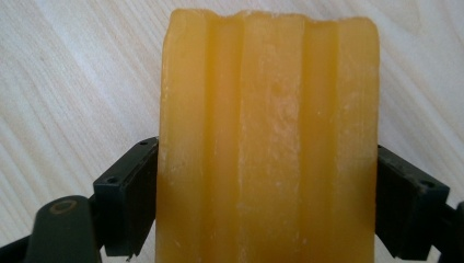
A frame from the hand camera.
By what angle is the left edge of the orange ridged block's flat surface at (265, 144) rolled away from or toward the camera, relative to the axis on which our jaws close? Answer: away by 2 deg
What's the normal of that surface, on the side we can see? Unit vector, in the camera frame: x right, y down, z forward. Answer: x=-0.02, y=-0.01, z=-1.00
